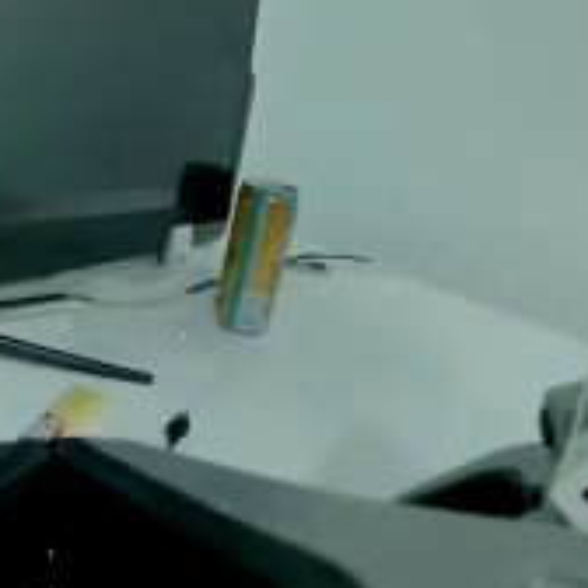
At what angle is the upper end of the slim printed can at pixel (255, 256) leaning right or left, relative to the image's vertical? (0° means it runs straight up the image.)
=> right by 13°
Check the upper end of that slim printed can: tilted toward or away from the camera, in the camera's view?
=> toward
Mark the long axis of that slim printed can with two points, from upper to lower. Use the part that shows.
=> (271, 181) and (237, 331)
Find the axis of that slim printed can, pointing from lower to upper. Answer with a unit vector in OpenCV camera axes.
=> (0.24, -0.91, -0.33)
